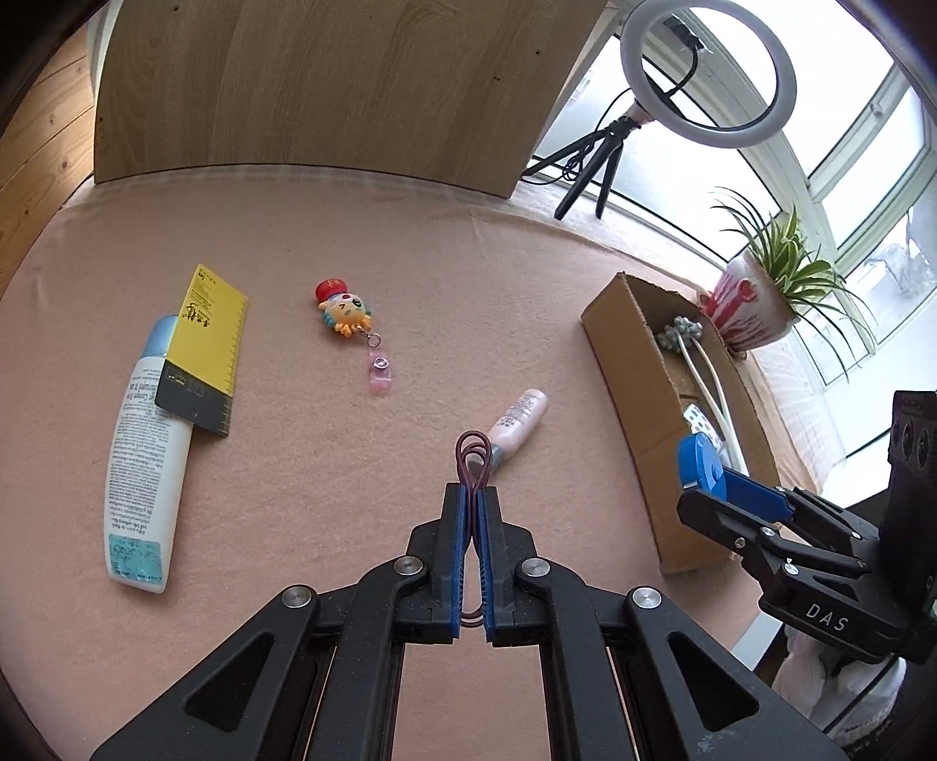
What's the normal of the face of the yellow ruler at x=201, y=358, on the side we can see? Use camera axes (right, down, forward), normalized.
[0.95, -0.27, -0.15]
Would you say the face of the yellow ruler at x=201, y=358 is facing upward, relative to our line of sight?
yes
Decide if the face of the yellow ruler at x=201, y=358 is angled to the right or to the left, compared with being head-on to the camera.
right
